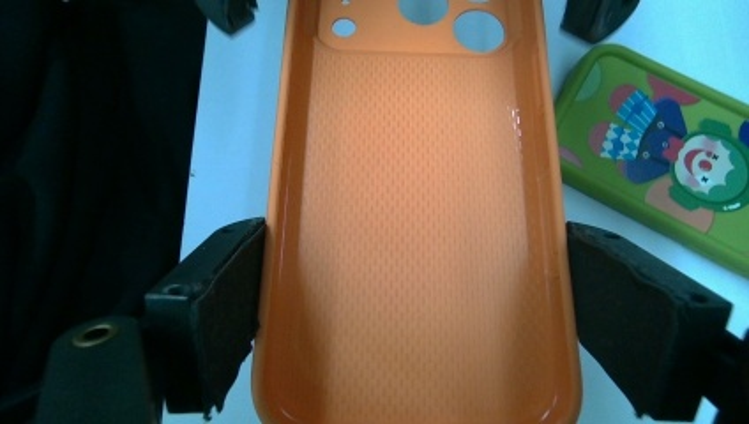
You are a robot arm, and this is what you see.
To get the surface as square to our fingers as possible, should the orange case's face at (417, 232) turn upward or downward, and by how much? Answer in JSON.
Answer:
{"turn": "down", "degrees": 32}
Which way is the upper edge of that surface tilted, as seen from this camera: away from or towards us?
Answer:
Away.
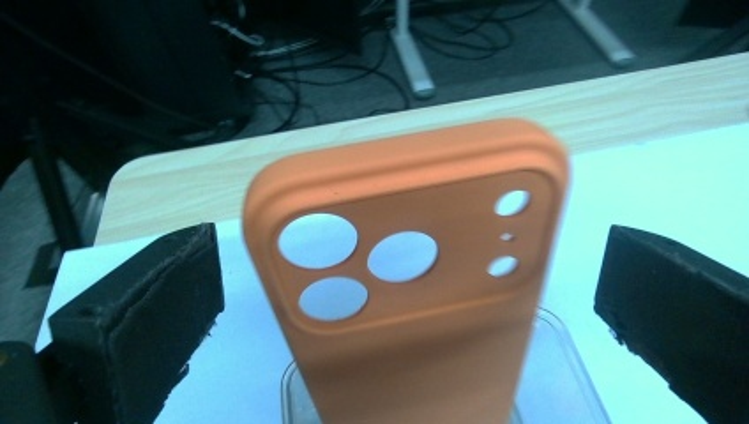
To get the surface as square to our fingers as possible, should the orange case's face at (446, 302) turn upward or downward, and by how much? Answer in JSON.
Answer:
{"turn": "up", "degrees": 17}
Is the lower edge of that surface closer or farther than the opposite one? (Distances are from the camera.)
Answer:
Farther.
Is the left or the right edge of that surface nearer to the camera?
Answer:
The left edge.
